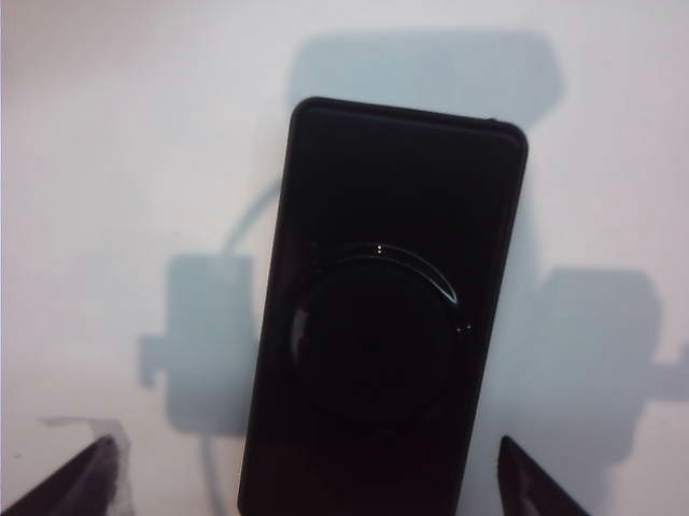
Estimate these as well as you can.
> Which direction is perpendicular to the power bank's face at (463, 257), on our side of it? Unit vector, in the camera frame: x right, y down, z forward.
x=-0.12, y=0.12, z=-0.99
